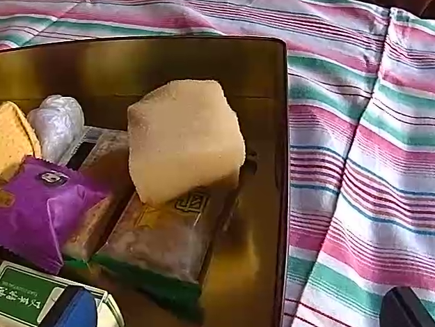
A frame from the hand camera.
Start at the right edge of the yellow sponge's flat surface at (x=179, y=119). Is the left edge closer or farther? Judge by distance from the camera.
farther
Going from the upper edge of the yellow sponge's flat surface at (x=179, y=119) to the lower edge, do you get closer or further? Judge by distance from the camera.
closer
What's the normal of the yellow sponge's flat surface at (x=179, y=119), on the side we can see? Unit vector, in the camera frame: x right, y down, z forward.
x=-0.12, y=-0.68, z=-0.72
